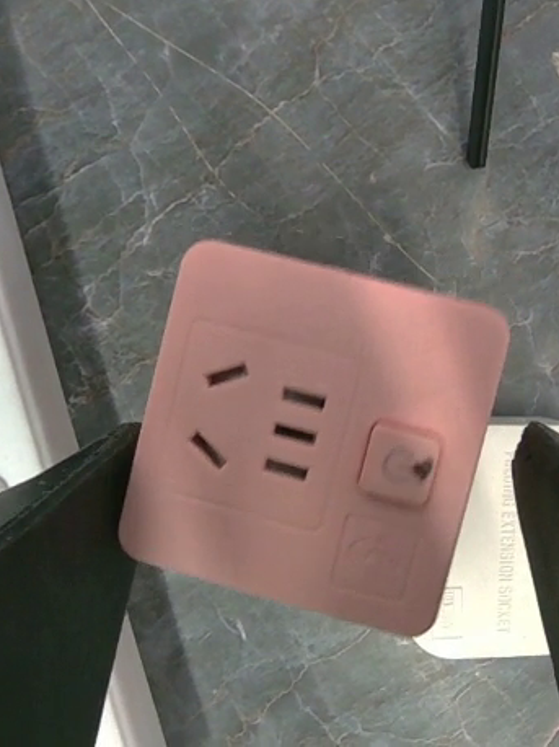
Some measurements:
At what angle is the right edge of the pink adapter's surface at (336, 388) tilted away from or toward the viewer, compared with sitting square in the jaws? 3° toward.
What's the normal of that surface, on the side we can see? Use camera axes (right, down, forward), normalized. x=-0.14, y=0.01, z=-0.99
